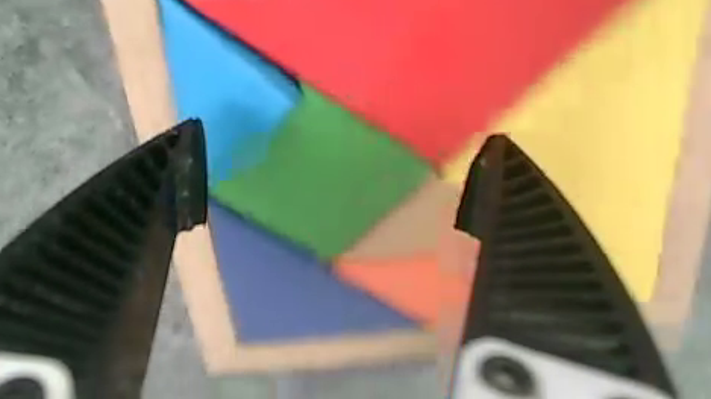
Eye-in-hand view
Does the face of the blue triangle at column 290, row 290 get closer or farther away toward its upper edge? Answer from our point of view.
Closer
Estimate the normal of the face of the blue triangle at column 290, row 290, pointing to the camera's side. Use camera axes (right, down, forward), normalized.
(0.10, 0.65, -0.76)
